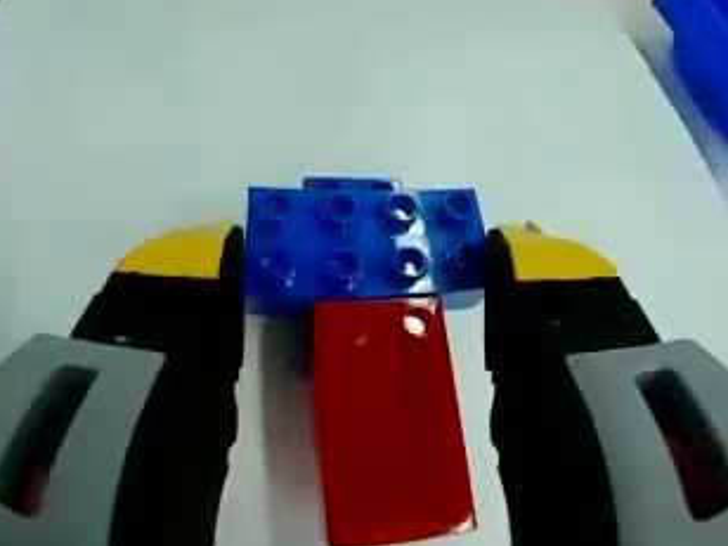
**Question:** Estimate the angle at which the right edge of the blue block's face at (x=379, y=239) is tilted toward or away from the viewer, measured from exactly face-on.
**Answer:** 7° away

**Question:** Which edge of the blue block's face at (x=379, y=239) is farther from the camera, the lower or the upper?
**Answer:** Upper

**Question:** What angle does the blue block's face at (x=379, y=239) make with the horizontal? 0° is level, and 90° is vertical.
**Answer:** 3°

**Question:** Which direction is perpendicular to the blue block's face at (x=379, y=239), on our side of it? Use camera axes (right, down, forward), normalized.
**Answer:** (0.10, -0.33, -0.94)

